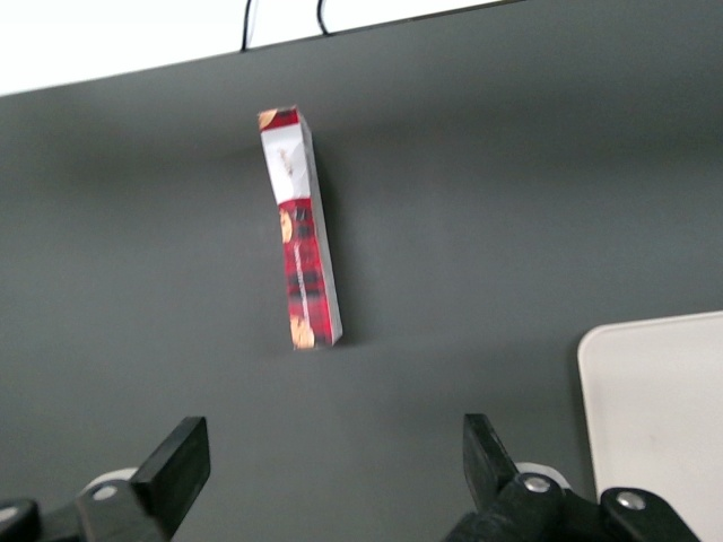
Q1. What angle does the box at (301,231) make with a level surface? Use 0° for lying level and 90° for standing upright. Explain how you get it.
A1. Ends: upper (282,107); lower (318,347)
Axis, lower to upper (right, down, forward): [-0.15, -0.99, 0.03]
Up: [-0.08, -0.04, -1.00]
Result: 2°.

